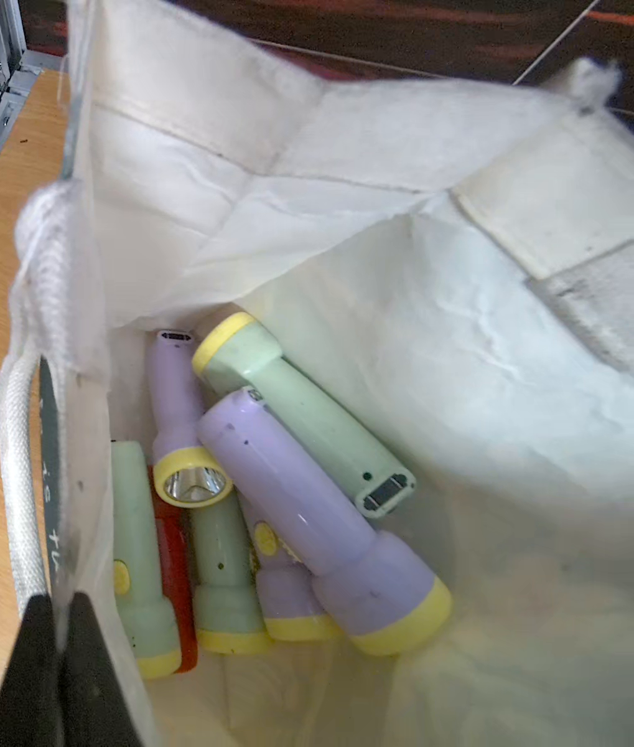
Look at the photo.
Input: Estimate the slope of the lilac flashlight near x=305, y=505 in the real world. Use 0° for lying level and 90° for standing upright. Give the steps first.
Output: Ends: upper x=218, y=402; lower x=421, y=644
Axis, lower to upper (right, down, forward): [-0.66, -0.75, 0.02]
Up: [0.41, -0.29, -0.86]
Result: 4°.
